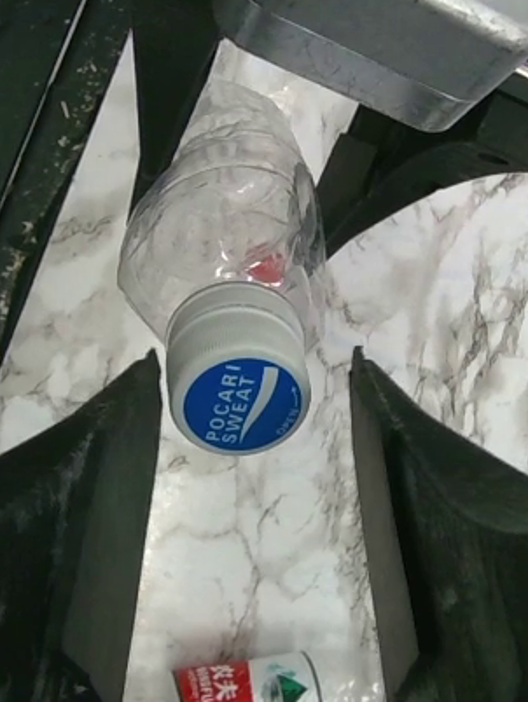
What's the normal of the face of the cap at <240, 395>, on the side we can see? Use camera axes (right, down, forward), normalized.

(0.12, 0.53, -0.84)

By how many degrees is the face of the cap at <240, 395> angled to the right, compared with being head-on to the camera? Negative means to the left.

7

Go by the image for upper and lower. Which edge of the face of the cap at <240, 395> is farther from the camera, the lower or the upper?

The lower edge

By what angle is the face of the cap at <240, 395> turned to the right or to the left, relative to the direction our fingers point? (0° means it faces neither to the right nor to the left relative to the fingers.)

To the right by 9°

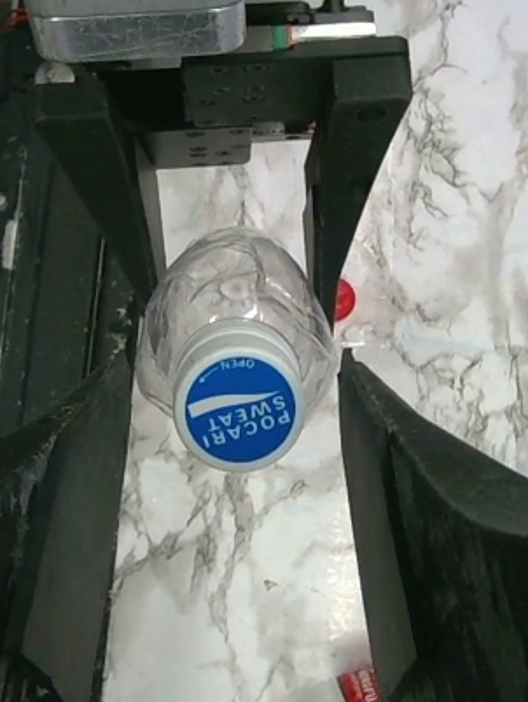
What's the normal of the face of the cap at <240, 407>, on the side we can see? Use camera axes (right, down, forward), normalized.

(0.05, 0.29, -0.95)

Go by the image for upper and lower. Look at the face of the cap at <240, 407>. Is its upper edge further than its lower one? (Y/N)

N

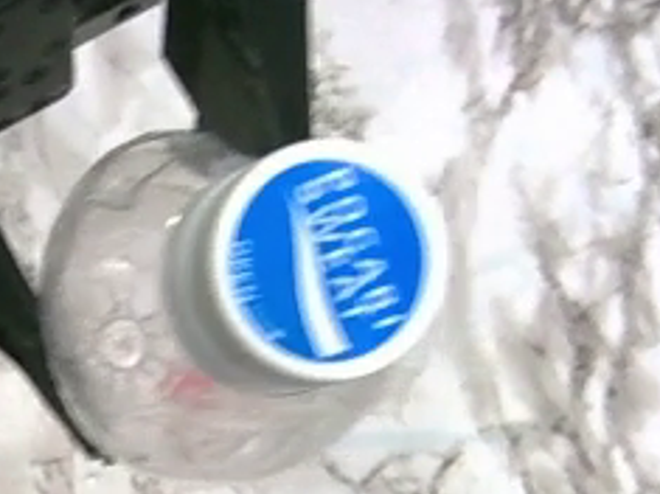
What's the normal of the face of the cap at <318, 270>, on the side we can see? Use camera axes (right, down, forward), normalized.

(0.29, -0.13, -0.95)

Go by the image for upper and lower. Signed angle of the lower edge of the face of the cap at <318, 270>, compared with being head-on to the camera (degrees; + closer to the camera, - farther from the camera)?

6

